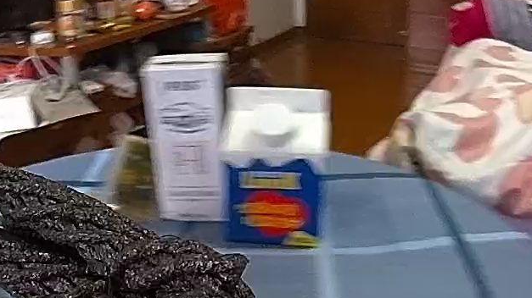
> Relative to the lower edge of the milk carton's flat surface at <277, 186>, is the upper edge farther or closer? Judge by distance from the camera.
closer
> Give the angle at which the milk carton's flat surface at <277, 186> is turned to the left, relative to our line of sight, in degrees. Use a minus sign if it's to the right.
4
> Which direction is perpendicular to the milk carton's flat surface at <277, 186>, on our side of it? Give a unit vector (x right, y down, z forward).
(-0.08, 0.36, -0.93)
